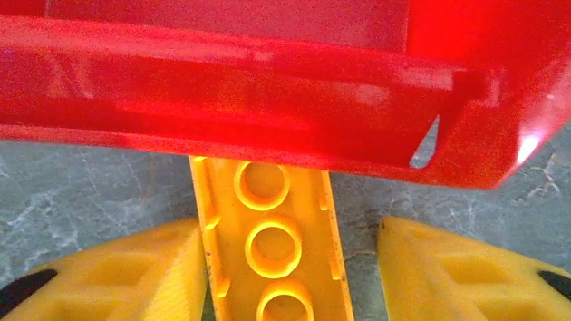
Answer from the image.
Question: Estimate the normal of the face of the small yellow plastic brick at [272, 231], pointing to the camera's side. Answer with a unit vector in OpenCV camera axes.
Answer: [-0.11, 0.12, -0.99]

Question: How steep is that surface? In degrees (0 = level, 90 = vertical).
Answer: 4 degrees.

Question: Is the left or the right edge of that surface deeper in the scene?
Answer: The left edge.

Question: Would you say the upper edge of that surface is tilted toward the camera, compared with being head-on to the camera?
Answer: Yes.

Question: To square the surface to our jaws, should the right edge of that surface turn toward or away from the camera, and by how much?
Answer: Turn it away from the camera by 5 degrees.

